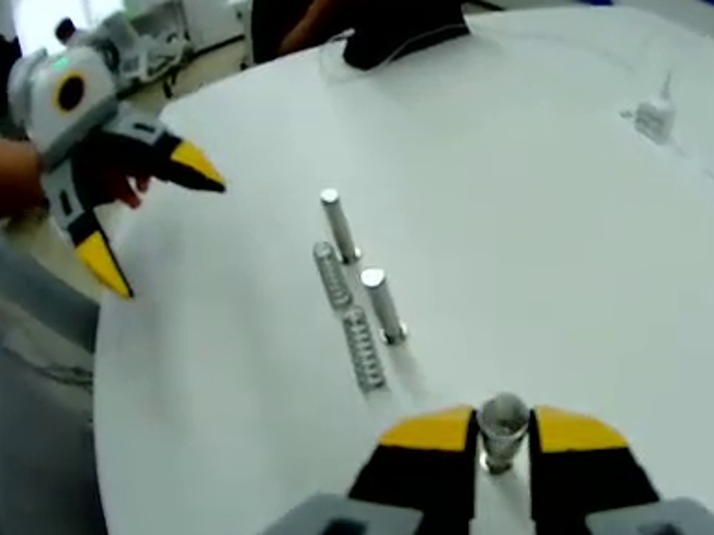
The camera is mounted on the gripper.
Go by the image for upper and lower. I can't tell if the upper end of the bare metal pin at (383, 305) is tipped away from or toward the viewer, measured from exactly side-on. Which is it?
Toward.

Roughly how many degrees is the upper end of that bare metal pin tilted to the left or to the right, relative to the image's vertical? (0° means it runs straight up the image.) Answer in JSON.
{"direction": "left", "degrees": 21}

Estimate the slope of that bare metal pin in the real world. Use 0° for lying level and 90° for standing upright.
89°.

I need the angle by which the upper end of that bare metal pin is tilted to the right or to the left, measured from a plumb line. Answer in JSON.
{"direction": "left", "degrees": 1}

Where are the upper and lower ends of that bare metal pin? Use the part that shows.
(370, 268) and (398, 342)

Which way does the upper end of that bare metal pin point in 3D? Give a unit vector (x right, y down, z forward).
x=-0.25, y=-0.64, z=-0.73

